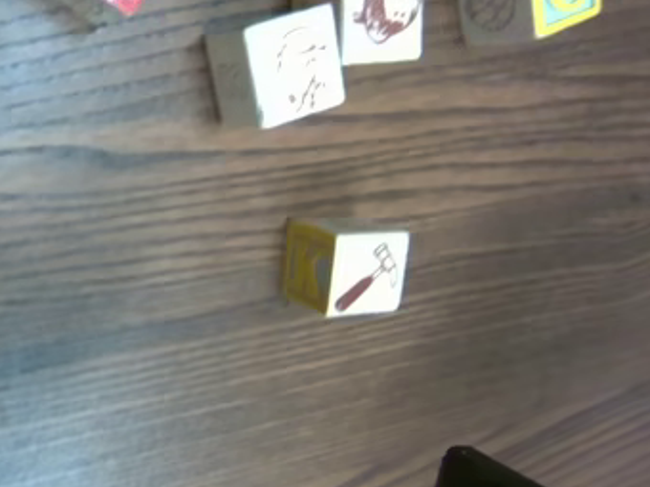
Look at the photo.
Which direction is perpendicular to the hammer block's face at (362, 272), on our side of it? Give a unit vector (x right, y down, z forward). (0.58, 0.23, -0.78)
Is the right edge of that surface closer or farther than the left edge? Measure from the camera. farther
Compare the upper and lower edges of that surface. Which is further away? lower
